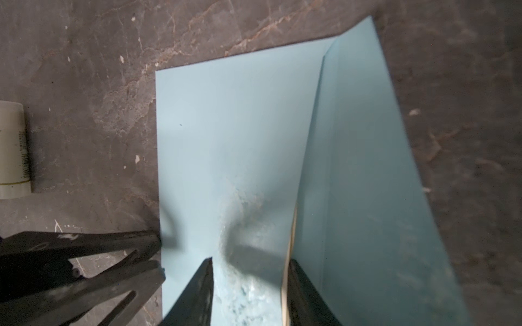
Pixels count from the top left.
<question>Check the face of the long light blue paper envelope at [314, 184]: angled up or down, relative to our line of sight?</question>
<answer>down</answer>
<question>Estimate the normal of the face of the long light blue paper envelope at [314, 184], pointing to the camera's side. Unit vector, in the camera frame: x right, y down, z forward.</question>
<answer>(-0.34, 0.09, -0.93)</answer>
